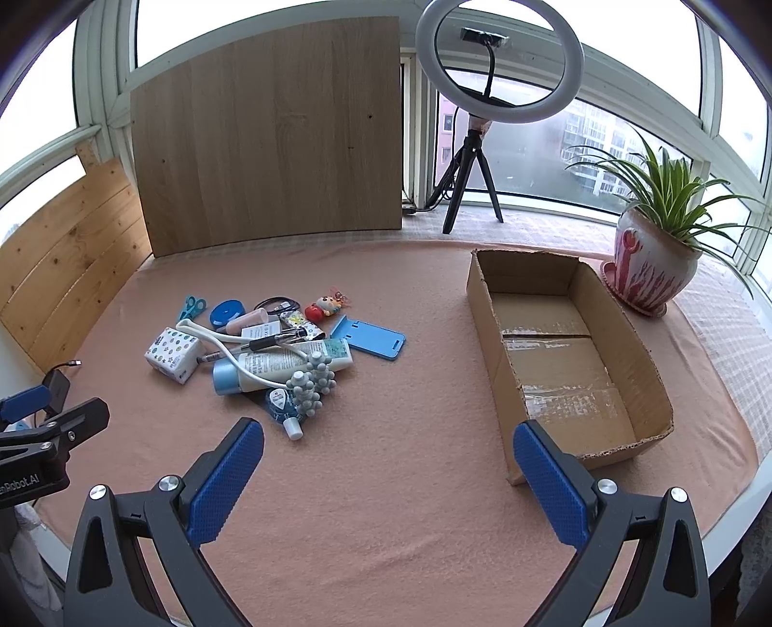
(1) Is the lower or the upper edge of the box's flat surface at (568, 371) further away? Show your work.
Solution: Normal (right, down, forward): (-0.04, -0.73, -0.68)
Result: upper
